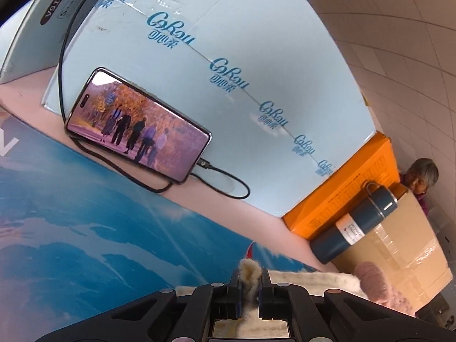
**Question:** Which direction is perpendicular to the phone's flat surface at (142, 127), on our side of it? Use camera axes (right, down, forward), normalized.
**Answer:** (0.48, 0.32, -0.82)

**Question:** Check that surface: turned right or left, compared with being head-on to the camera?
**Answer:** Right

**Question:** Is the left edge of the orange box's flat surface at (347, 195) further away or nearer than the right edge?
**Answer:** Nearer

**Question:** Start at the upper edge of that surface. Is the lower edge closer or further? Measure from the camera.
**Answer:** Further

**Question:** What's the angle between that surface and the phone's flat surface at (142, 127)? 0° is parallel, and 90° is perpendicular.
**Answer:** 18 deg

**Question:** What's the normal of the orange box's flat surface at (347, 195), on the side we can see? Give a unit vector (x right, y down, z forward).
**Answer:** (0.29, 0.55, -0.78)

